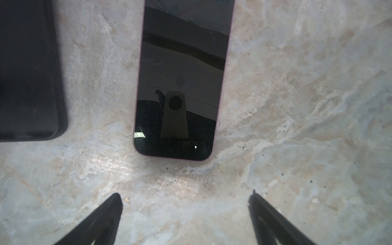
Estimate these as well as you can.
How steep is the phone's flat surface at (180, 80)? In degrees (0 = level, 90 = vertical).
0 degrees

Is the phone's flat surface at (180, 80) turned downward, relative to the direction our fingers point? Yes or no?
no

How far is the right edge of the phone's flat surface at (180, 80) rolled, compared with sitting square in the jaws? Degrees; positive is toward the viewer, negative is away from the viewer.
-4

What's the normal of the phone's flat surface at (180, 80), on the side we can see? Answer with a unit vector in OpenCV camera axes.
[0.15, 0.10, -0.98]

